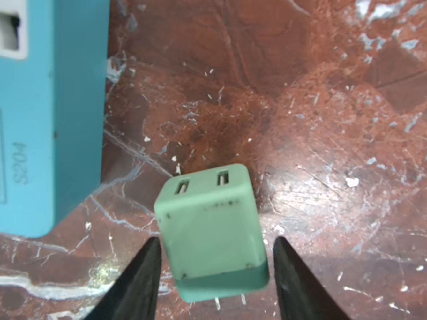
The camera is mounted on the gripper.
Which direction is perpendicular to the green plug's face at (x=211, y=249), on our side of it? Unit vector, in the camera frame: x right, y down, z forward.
(-0.07, 0.33, -0.94)
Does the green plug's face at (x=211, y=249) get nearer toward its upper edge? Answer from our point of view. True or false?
True.
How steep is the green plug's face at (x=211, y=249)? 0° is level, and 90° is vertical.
4°.
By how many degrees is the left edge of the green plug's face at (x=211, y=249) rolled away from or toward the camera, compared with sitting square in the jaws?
3° away from the camera.
